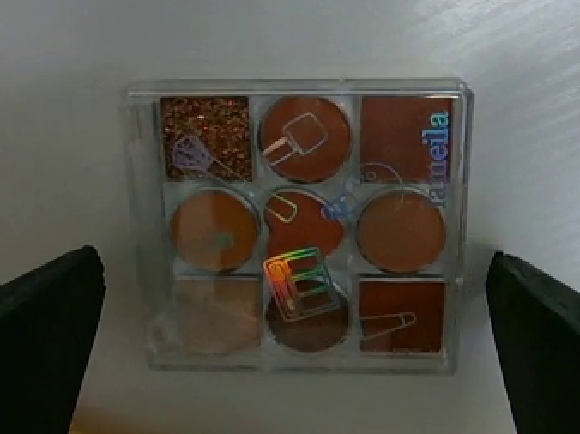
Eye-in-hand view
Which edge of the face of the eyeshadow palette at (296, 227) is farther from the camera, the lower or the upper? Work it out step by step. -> Normal (right, down, forward): x=-0.09, y=0.37, z=-0.93
Result: lower
